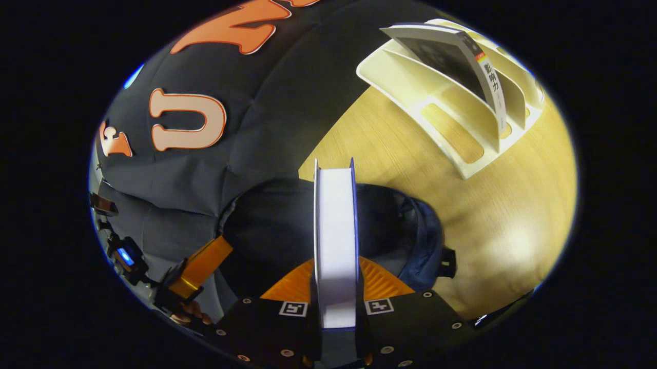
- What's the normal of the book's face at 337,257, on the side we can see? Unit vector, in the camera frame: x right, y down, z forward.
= (-0.02, -0.47, -0.88)
